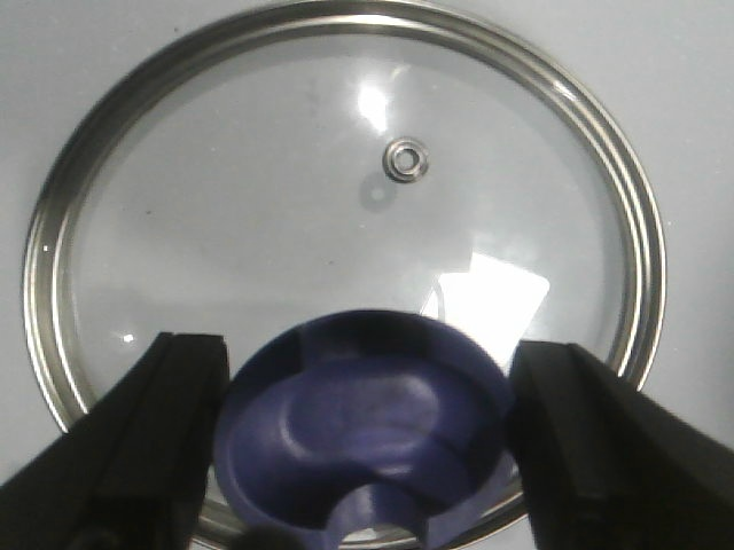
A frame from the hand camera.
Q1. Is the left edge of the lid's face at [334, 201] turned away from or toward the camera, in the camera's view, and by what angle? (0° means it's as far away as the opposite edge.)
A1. Toward by 1°

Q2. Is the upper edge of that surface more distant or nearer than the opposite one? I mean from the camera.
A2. Nearer

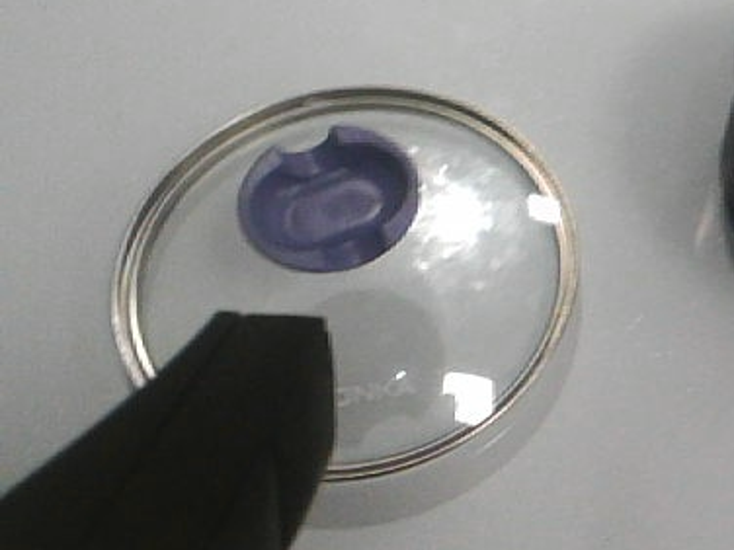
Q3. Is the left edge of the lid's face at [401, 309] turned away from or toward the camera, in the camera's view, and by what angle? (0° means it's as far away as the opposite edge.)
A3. Away by 7°

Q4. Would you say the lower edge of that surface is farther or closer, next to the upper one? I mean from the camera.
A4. Closer

